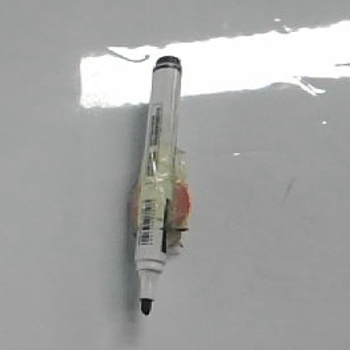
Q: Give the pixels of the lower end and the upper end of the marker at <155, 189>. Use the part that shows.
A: <144, 314> and <168, 56>
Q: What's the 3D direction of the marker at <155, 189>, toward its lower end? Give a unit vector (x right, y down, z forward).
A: (-0.05, 0.91, -0.41)
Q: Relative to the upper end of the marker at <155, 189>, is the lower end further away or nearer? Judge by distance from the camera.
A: Nearer
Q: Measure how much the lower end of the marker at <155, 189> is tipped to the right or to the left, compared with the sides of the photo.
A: 5° to the left
